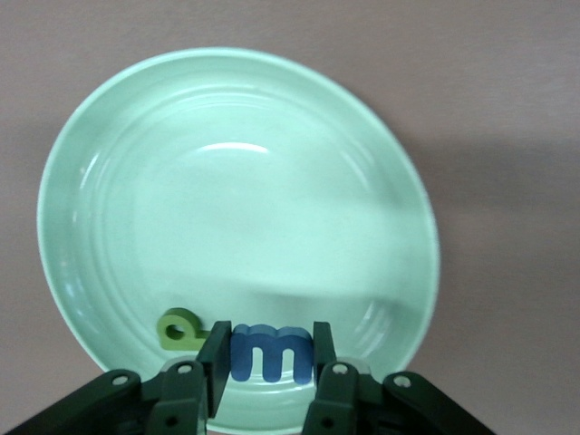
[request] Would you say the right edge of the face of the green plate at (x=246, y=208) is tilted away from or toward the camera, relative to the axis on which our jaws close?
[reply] toward the camera
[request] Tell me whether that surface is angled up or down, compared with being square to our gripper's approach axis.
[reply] down
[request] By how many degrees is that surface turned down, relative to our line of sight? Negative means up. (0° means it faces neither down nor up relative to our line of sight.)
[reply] 15
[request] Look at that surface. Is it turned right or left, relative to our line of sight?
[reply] left
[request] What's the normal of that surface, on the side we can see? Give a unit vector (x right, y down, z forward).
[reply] (-0.16, 0.28, -0.95)
